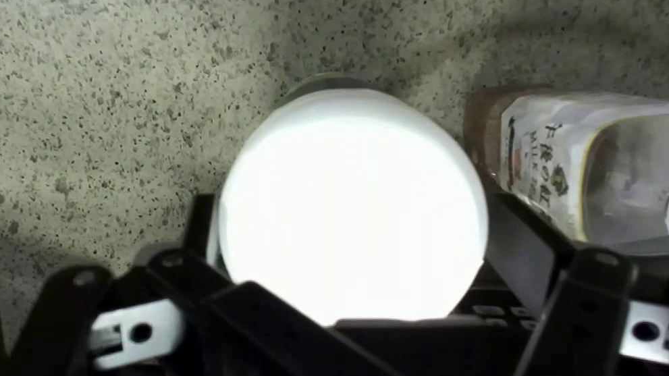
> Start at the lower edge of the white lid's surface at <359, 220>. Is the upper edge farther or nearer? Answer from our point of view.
Nearer
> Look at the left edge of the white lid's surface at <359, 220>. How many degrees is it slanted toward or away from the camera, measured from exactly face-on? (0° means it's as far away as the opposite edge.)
5 deg toward the camera
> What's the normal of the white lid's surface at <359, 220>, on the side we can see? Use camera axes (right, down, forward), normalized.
[0.03, 0.23, -0.97]
